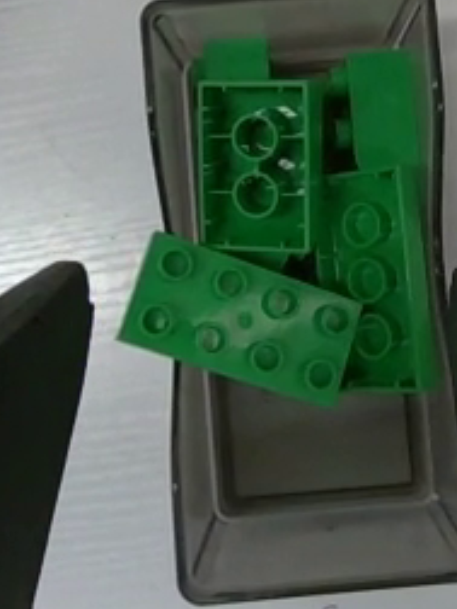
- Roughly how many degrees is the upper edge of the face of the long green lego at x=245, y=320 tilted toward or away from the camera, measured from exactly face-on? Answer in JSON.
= {"direction": "away", "degrees": 1}
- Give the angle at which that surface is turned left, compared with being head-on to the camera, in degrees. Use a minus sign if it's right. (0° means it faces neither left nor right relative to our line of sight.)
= -10
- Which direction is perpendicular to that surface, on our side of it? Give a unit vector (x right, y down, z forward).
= (0.16, -0.02, -0.99)
